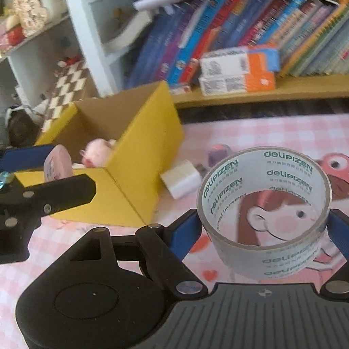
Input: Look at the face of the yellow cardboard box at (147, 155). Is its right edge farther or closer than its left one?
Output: Farther.
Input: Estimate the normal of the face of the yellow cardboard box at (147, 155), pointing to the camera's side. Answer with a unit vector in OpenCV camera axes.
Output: x=0.90, y=-0.06, z=-0.44
